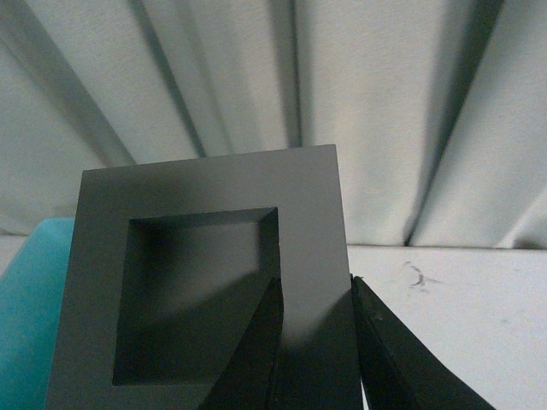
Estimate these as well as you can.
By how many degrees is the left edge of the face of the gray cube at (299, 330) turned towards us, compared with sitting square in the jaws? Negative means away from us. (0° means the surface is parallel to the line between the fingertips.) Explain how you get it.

Normal (right, down, forward): [-0.13, -0.33, -0.94]
Line between the fingertips: [1.00, 0.02, 0.00]
Result: -8

